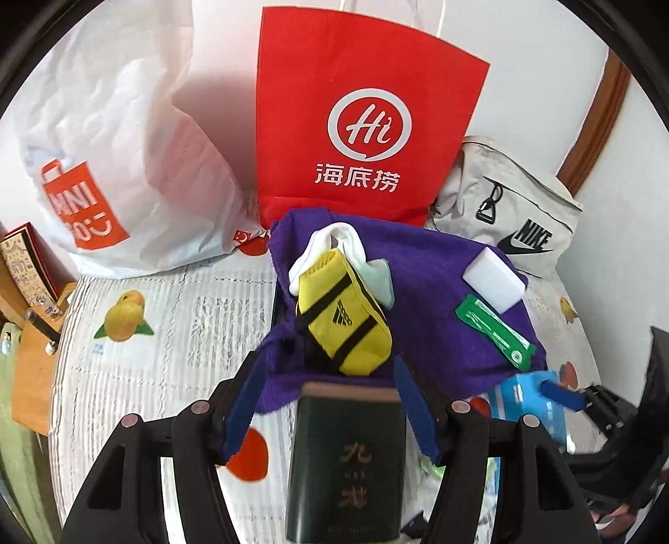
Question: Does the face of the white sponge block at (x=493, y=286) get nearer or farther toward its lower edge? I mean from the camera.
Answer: farther

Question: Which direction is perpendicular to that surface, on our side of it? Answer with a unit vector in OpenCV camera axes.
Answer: [-0.57, 0.45, -0.69]

